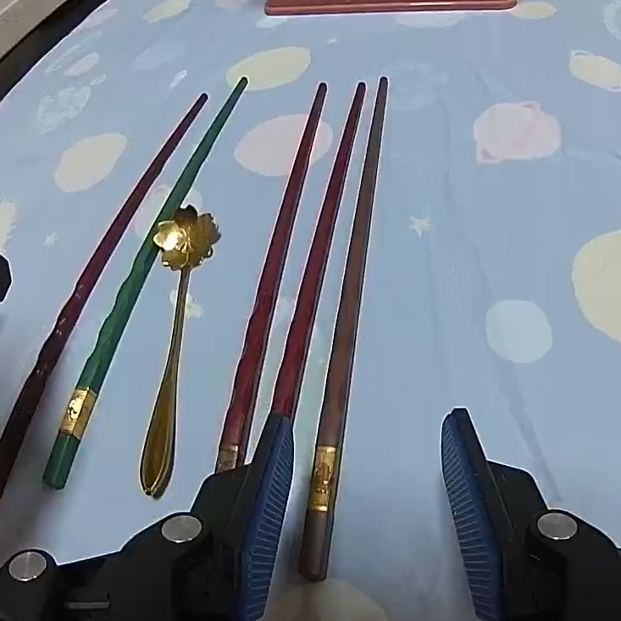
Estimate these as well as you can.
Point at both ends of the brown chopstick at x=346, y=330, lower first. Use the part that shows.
x=311, y=582 and x=383, y=78
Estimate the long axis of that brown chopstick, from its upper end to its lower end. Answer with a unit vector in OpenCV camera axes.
(-0.16, 0.83, -0.54)
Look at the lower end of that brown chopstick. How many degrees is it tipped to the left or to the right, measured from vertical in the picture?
to the left by 8°
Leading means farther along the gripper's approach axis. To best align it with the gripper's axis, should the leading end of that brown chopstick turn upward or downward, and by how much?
turn it downward by 40°
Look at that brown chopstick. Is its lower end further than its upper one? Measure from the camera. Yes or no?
no
